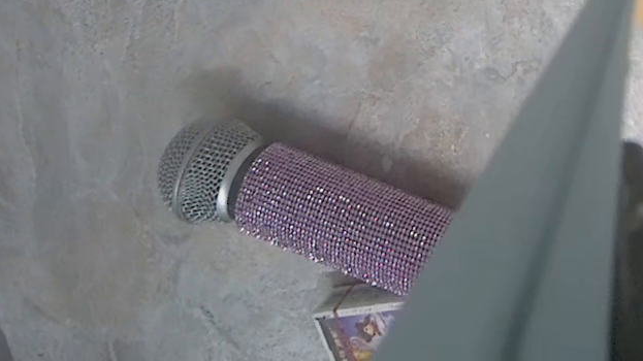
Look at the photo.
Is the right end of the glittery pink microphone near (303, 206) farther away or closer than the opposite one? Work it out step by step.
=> Ends: right (436, 258); left (164, 152)
Axis, left to right (right, down, forward): (0.83, 0.33, -0.44)
Result: Closer
